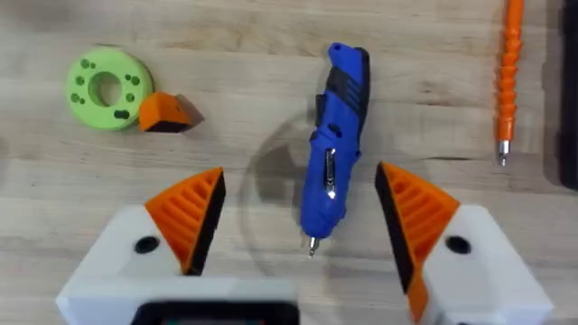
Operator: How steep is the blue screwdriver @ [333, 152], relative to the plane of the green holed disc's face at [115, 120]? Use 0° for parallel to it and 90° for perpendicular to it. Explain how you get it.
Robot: Ends: lower [313, 257]; upper [354, 45]
Axis, upper to lower (right, down, forward): x=-0.19, y=0.98, z=0.04
Other normal: x=-0.01, y=0.08, z=-1.00
Result: 2°
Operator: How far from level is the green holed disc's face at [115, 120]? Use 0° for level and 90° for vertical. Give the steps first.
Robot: Normal (right, down, forward): x=-0.01, y=0.08, z=-1.00
Up: x=-0.02, y=0.07, z=-1.00
Result: 1°
